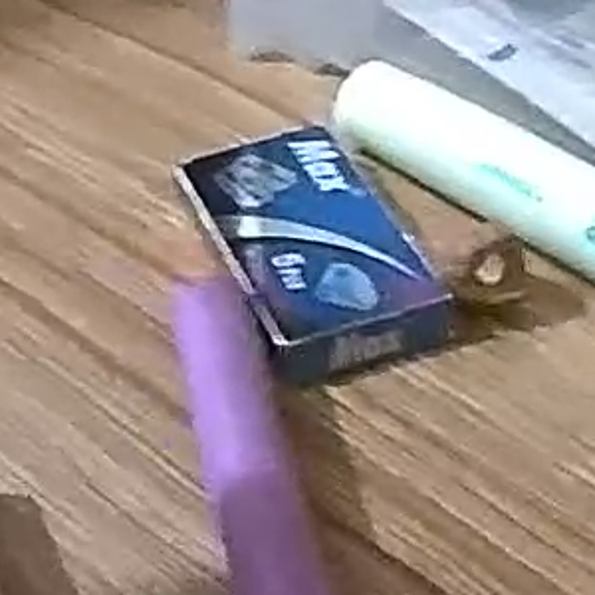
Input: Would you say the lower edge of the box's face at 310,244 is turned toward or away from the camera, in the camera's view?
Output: toward
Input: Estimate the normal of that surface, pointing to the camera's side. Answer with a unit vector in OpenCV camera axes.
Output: (-0.01, -0.72, -0.70)
